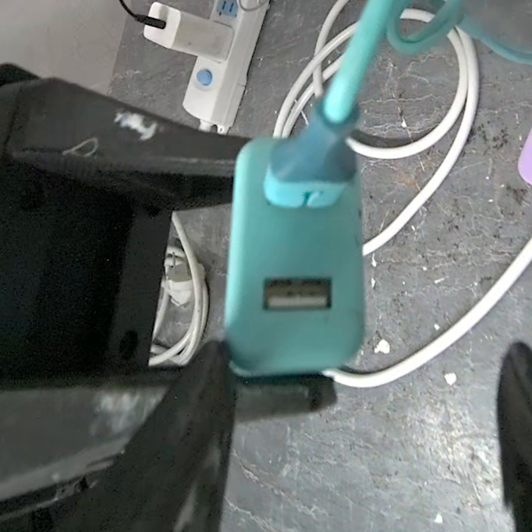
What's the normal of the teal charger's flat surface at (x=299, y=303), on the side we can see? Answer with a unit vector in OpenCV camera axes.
(0.09, 0.15, -0.98)
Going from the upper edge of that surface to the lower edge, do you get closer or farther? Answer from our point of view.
Farther
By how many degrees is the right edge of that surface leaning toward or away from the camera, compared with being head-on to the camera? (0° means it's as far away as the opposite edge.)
9 deg away
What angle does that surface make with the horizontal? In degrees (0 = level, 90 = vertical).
53 deg
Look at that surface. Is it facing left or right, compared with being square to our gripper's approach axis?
Right
